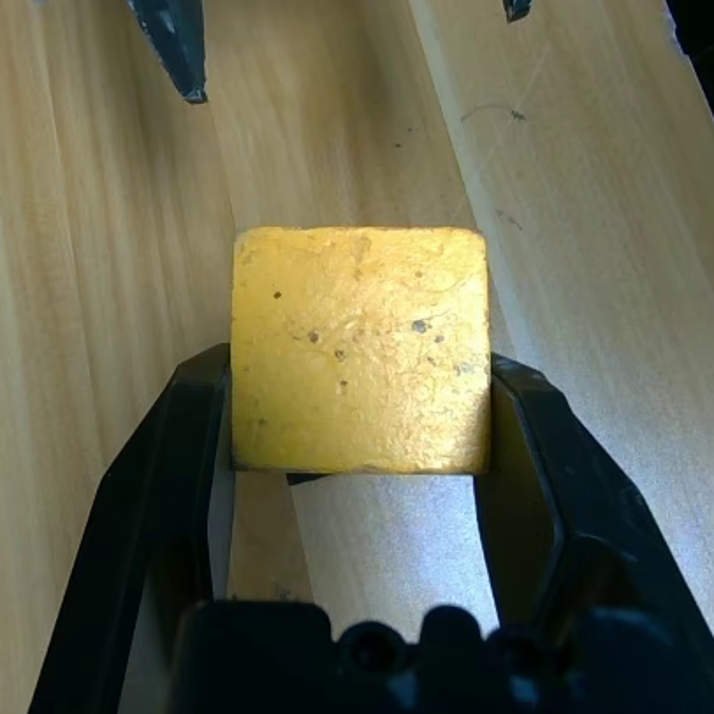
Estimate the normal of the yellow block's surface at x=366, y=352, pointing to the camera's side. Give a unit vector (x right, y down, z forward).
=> (0.06, -0.12, -0.99)
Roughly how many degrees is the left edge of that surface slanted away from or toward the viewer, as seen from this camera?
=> Toward by 4 degrees.
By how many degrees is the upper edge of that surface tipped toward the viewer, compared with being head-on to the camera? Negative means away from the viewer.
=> -7
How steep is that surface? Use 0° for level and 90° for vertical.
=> 7 degrees.
